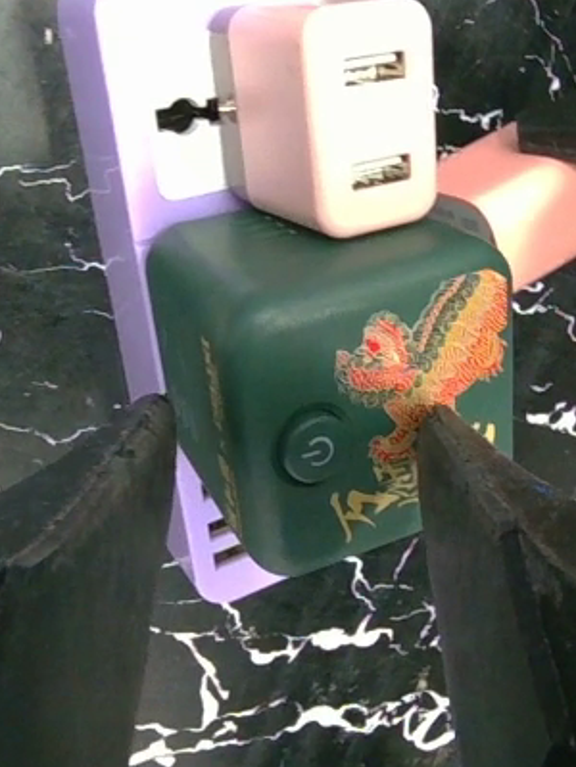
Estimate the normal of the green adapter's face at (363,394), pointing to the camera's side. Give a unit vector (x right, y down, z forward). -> (0.35, 0.35, -0.87)
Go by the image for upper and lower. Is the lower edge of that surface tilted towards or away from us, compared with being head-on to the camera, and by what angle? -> 24 deg away
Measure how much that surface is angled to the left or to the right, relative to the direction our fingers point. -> 25 deg right
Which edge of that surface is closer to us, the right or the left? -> left
